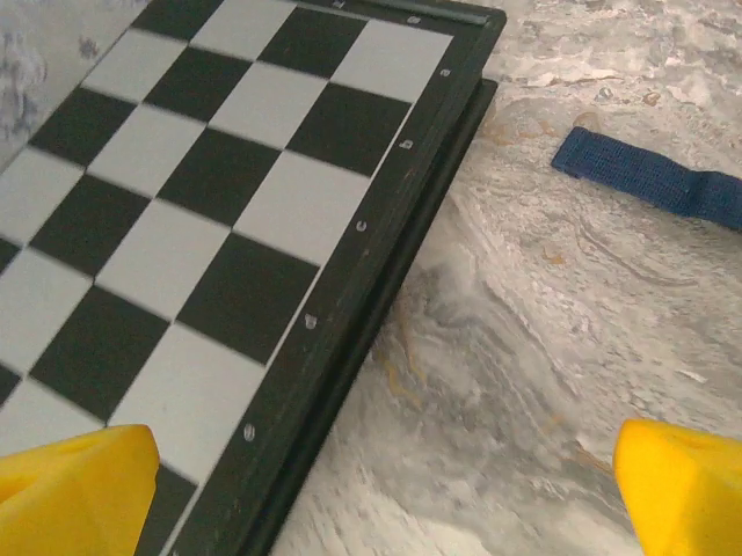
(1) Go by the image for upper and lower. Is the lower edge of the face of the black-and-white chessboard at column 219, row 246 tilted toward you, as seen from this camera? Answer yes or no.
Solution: Yes
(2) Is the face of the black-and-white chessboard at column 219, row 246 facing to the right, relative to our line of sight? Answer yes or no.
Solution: No
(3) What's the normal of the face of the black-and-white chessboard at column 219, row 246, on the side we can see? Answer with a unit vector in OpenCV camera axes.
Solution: [-0.14, -0.39, -0.91]
